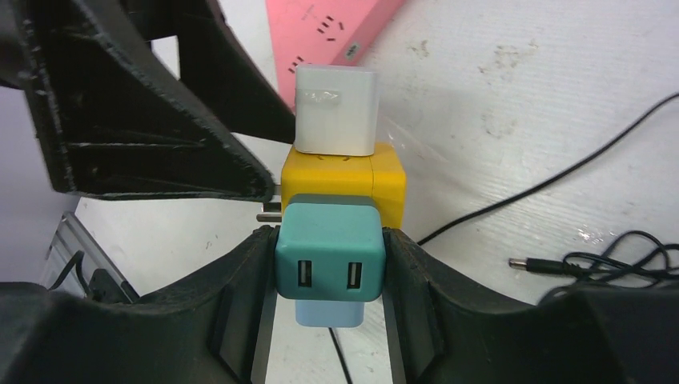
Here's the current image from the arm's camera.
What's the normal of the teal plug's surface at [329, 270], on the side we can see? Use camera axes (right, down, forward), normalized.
x=0.01, y=0.26, z=-0.97
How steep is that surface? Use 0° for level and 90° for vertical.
44°
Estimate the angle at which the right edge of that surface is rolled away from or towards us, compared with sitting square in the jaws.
0°
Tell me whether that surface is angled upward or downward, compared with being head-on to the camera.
Downward
